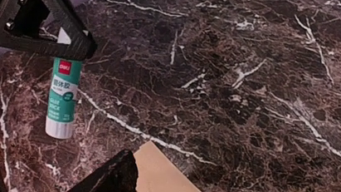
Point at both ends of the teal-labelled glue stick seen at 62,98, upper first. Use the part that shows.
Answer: 68,59 and 58,138
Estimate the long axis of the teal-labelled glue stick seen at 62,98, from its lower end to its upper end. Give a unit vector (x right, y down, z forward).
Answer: [0.20, -0.96, -0.20]
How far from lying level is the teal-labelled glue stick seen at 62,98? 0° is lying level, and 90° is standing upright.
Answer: 45 degrees
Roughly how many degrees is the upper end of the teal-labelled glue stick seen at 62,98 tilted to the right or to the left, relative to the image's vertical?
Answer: right by 7 degrees
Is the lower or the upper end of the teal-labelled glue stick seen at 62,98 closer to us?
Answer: upper
